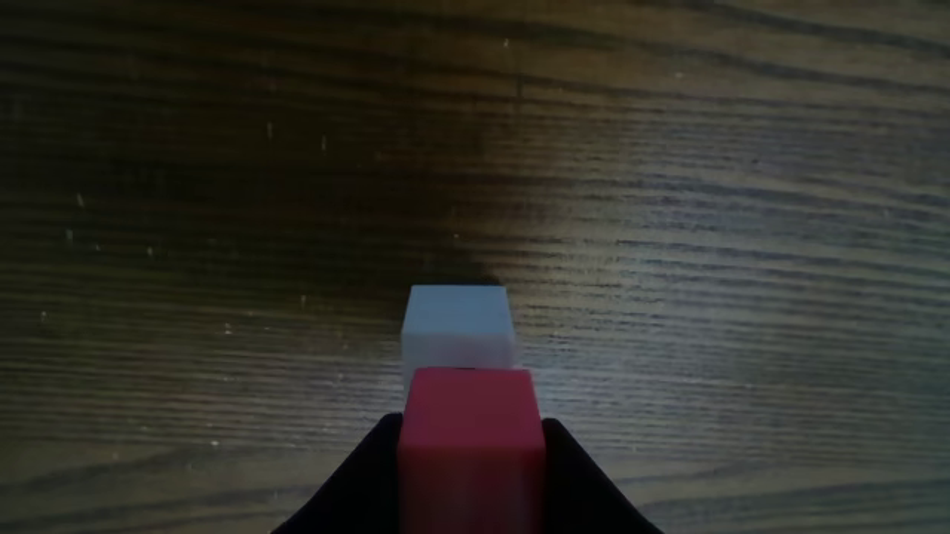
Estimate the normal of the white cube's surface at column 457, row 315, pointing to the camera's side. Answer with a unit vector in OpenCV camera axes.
[0.06, -0.88, -0.47]

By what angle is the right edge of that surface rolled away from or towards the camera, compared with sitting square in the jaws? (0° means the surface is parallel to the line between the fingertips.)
away by 4°

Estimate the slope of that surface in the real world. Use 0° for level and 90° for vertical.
83°

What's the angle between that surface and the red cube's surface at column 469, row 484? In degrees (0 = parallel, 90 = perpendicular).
65°

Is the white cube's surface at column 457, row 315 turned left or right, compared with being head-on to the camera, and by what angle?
right by 4°

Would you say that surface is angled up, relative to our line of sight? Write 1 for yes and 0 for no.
1

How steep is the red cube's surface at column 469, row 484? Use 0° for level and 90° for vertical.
18°

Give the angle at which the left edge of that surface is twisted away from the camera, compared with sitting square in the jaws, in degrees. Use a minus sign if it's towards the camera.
-5

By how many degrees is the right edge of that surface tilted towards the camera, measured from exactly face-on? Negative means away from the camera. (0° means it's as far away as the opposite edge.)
-3

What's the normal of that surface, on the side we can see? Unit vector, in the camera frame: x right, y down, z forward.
[0.05, 0.05, -1.00]

